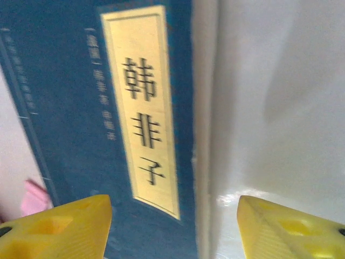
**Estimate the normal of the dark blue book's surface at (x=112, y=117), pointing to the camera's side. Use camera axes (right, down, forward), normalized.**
(-0.41, 0.40, -0.82)

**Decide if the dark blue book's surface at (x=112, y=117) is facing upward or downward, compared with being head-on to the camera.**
down

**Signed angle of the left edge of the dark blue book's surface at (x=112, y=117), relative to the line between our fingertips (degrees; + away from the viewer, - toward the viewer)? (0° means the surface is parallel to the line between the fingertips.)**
24

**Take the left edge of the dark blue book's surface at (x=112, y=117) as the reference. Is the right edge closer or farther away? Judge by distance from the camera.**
closer

